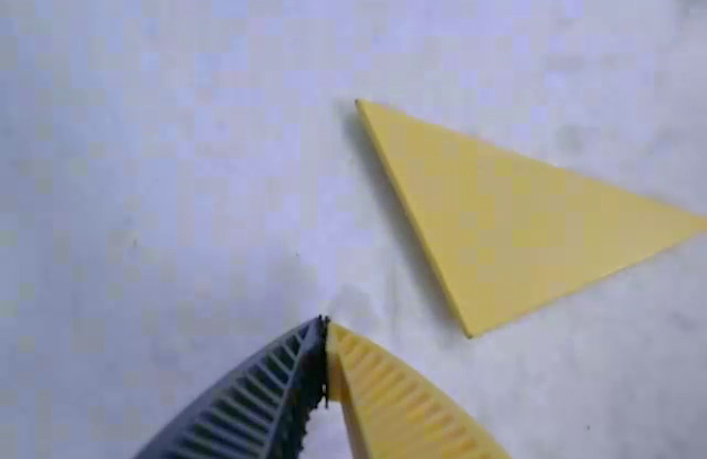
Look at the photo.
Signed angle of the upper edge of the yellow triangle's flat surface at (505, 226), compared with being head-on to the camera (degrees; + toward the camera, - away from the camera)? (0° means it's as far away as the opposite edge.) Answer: -6
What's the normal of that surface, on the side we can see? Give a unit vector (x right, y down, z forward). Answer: (-0.02, -0.10, -0.99)
